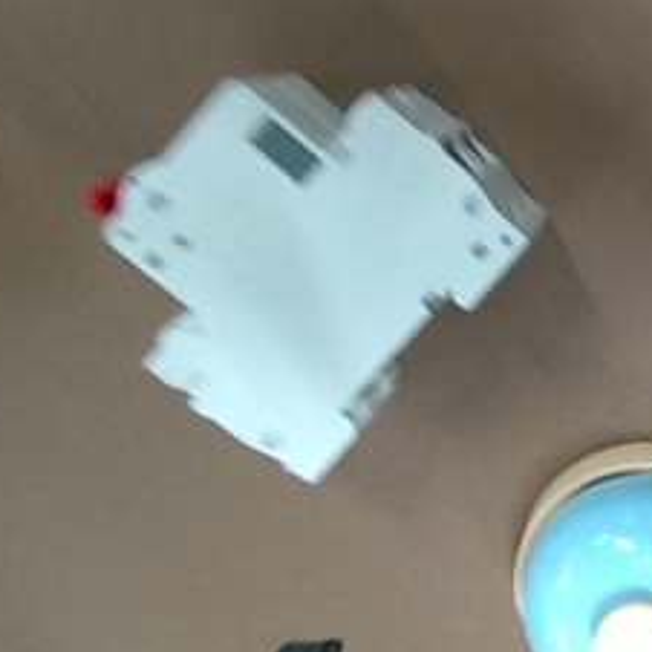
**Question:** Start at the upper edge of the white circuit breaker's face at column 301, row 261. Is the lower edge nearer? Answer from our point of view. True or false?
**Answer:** false

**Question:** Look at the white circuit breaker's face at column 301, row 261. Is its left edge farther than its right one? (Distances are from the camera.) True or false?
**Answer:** true

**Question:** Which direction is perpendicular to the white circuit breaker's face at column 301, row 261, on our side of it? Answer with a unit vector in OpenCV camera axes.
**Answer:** (-0.30, 0.25, -0.92)

